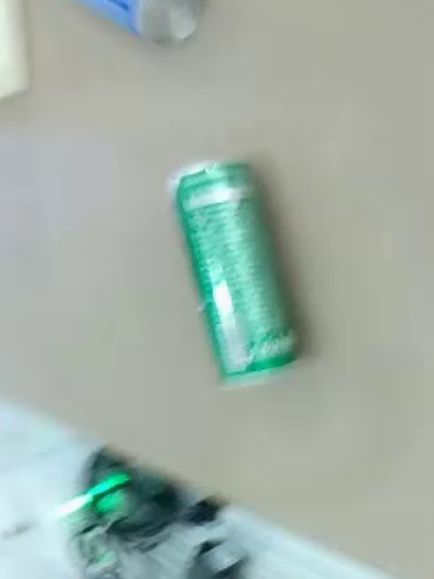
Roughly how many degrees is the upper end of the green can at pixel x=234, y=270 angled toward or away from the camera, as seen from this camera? 2° away from the camera.
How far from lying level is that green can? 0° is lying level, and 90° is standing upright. 0°.
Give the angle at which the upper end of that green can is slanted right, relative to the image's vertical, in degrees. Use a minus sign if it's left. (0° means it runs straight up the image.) -16
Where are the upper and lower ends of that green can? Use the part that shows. x=202, y=162 and x=264, y=378
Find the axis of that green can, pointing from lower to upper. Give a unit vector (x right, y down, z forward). x=-0.27, y=-0.96, z=0.01
